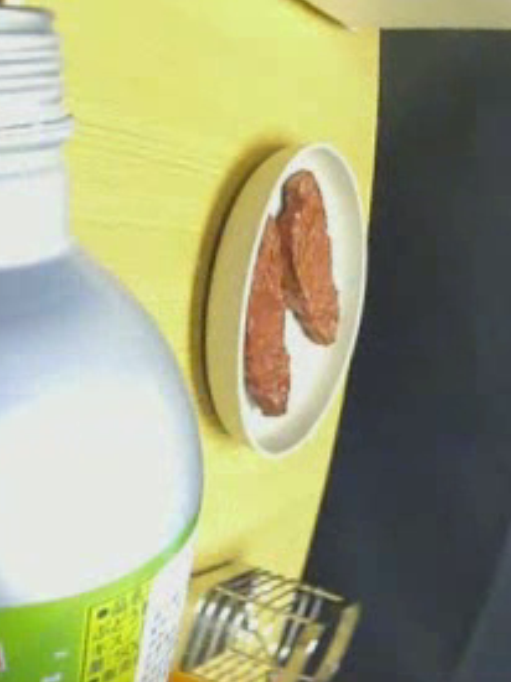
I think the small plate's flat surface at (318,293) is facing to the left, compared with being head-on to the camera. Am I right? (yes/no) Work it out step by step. Normal (right, down, forward): (0.89, 0.10, -0.45)
Result: no
